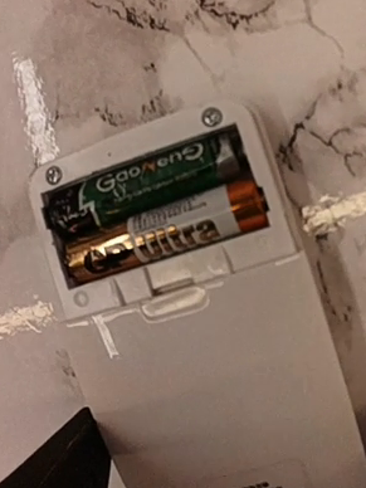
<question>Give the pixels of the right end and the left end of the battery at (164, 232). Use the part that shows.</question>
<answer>(262, 194) and (66, 269)</answer>
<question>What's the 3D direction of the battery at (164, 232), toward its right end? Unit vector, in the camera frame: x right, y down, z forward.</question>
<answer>x=0.92, y=-0.35, z=-0.19</answer>
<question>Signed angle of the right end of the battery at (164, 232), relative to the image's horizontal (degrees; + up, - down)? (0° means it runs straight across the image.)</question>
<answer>21</answer>
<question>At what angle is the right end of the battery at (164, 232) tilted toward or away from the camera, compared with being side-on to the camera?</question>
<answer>14 degrees toward.</answer>
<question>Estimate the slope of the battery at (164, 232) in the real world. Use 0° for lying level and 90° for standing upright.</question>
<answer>0 degrees.</answer>
